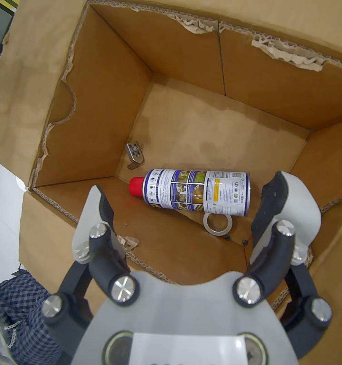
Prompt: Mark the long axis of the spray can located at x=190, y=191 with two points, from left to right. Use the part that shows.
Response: x=129, y=186 and x=250, y=196

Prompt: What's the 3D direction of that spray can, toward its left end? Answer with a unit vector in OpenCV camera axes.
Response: x=-0.92, y=-0.08, z=0.38

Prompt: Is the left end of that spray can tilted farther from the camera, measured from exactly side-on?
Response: Yes

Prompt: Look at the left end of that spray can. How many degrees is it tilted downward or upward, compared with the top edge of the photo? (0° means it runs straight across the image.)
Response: 5 degrees up

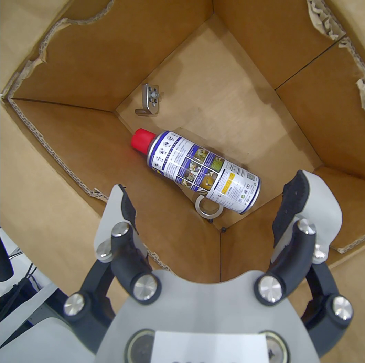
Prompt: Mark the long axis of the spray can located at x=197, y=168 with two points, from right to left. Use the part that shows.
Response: x=256, y=200 and x=133, y=134

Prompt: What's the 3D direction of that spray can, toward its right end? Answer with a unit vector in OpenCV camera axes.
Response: x=0.87, y=0.48, z=-0.12

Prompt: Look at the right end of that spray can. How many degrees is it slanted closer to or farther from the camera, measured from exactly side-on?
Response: 5 degrees closer

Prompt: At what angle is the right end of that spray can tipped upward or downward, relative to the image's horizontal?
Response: 28 degrees down

